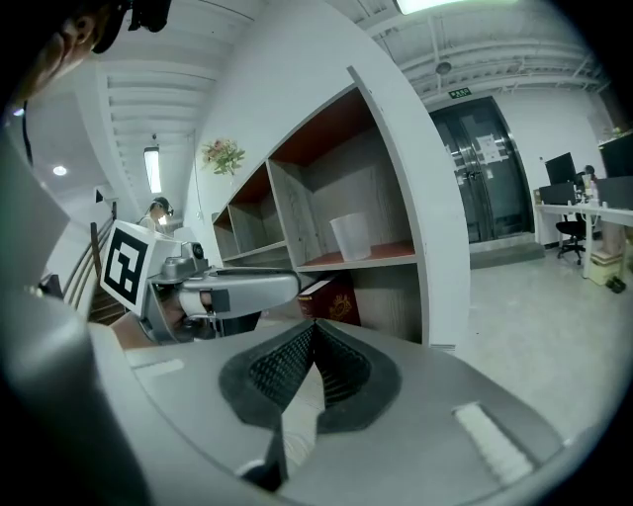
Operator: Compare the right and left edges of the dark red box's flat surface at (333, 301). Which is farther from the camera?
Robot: the right edge
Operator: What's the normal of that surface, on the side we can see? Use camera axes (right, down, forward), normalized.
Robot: x=0.69, y=-0.12, z=-0.71
